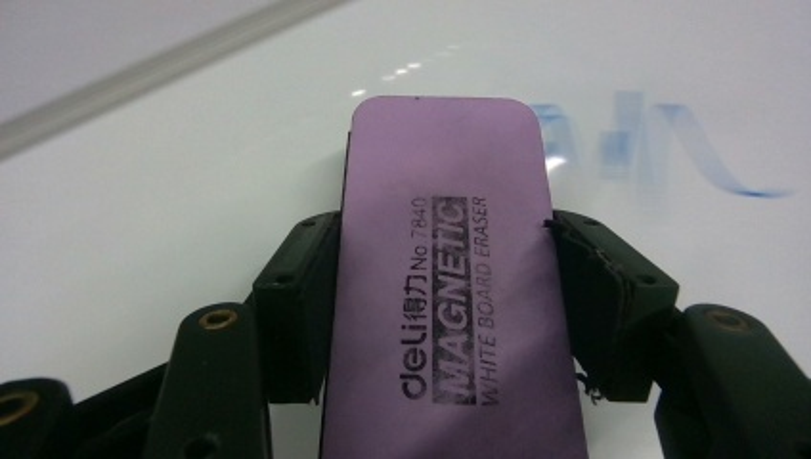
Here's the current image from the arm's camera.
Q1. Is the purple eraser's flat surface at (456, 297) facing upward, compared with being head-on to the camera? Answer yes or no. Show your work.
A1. Normal (right, down, forward): (0.00, -0.42, -0.91)
Result: Yes

